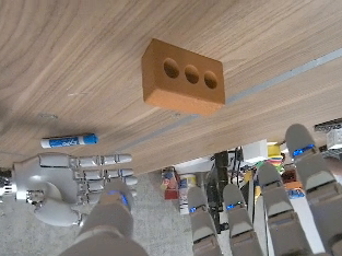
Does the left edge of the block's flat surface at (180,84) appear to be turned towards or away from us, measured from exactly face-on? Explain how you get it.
Normal (right, down, forward): x=0.44, y=-0.33, z=-0.84
Result: Towards us.

